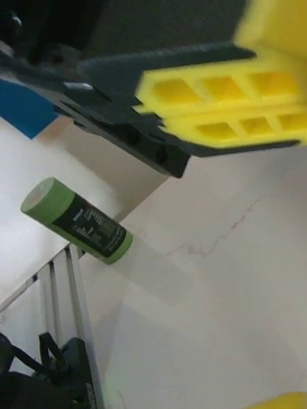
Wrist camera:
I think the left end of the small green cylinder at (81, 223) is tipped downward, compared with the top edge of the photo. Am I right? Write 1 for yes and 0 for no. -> 0
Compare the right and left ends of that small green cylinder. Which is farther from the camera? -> the right end
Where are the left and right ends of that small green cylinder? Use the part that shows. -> (32, 189) and (124, 253)
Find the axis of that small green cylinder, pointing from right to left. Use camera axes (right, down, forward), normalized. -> (-0.67, -0.61, -0.43)
